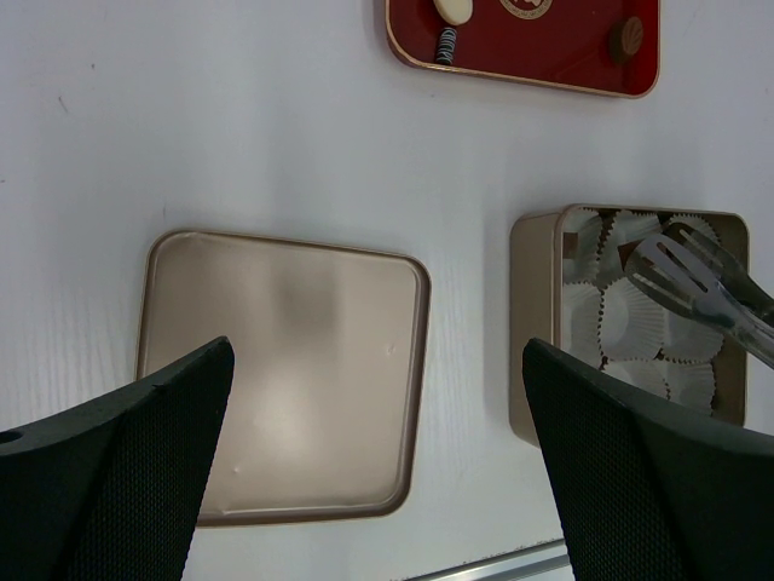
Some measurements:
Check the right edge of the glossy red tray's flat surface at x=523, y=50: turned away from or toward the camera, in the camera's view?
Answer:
Away
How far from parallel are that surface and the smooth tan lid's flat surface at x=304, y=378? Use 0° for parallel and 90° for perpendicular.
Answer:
0 degrees
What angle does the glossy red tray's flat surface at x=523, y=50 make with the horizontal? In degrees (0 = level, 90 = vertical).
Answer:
0 degrees
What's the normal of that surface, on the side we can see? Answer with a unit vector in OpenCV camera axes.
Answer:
(0.31, 0.02, -0.95)
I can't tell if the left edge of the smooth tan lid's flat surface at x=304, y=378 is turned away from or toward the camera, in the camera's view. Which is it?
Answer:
Toward
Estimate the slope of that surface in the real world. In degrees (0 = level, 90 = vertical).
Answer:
0 degrees
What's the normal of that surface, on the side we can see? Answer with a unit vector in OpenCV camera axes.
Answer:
(0.32, 0.02, -0.95)
